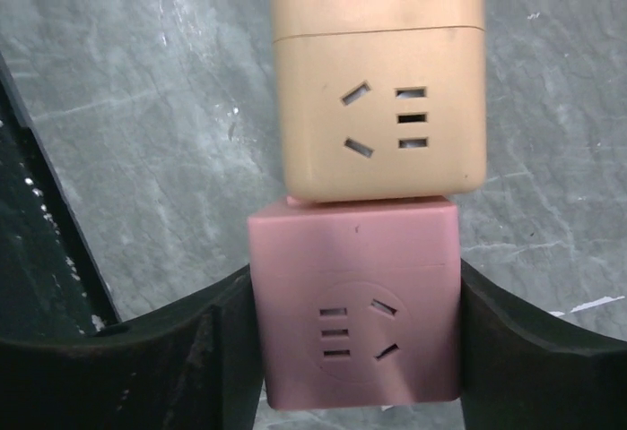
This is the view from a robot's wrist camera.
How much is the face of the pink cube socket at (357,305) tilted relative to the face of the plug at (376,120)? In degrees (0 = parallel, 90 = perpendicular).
1 degree
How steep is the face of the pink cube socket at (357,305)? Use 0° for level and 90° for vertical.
2 degrees
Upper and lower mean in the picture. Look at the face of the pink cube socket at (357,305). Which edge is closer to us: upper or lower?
upper
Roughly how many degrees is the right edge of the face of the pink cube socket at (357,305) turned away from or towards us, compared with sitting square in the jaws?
0 degrees
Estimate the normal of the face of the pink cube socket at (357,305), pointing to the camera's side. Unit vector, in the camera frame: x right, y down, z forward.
[-0.16, 0.15, -0.98]
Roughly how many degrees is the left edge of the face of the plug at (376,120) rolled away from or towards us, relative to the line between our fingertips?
towards by 1 degree
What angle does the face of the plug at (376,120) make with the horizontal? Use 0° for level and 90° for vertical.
1 degree
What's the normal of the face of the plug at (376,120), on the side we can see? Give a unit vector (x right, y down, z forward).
[-0.14, 0.17, -0.98]
